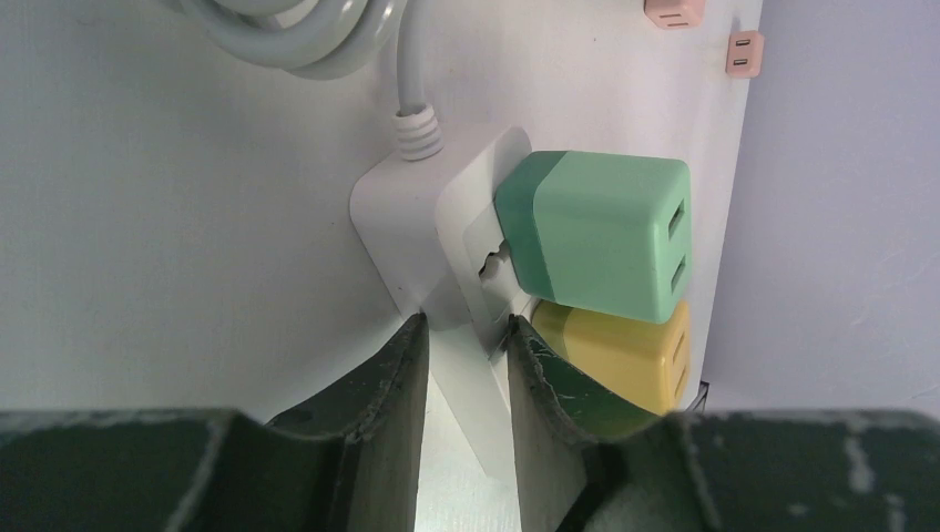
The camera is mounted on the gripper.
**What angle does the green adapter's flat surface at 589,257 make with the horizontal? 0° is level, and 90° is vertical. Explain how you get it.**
Normal (right, down, forward): [-0.52, 0.61, -0.60]
Up: [0.80, 0.15, -0.58]
Result: 88°

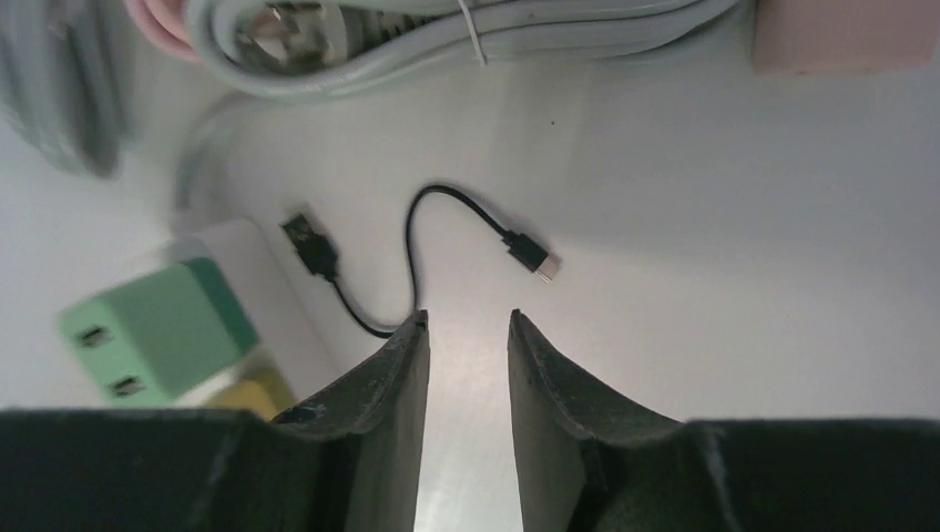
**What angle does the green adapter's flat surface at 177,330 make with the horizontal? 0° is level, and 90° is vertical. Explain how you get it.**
Normal (right, down, forward): [0.87, -0.37, -0.33]
Up: [-0.19, 0.26, -0.95]
Result: 87°

